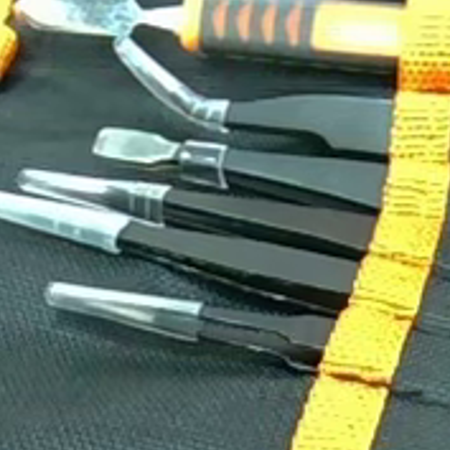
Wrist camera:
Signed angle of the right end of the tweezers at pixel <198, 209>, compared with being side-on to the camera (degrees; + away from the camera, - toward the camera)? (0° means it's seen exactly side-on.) -17
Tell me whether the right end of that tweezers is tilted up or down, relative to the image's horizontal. down
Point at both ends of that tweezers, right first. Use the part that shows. <372, 239> and <18, 178>
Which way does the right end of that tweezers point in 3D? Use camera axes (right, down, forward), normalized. x=0.95, y=0.15, z=-0.26
